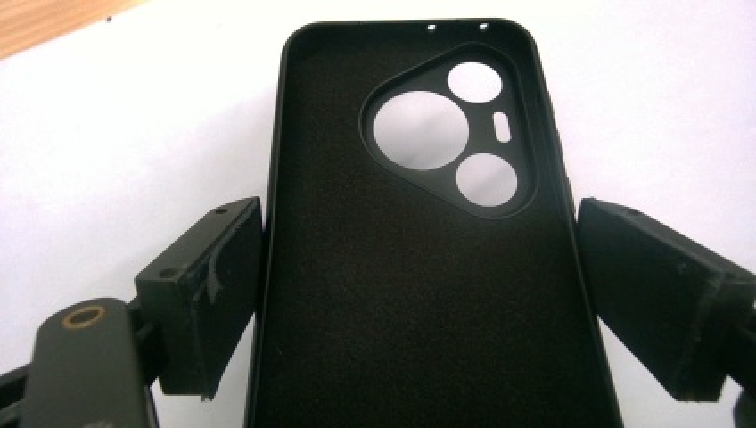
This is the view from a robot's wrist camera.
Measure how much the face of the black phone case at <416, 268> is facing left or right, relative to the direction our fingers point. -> 1° left.
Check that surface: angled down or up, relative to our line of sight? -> Up.
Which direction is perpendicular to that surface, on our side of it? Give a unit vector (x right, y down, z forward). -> (-0.01, -0.38, -0.93)
